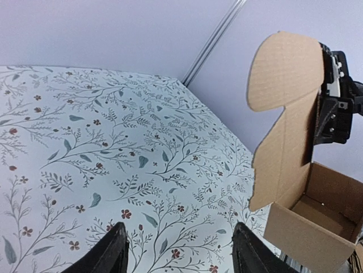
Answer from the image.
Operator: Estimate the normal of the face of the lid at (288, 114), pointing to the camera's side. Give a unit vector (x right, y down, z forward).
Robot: [0.54, 0.24, -0.81]
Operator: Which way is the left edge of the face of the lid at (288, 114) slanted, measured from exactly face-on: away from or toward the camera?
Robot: Toward.
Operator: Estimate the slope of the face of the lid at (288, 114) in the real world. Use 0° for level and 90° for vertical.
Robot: 58 degrees.
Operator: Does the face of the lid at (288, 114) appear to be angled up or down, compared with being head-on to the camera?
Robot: Down.
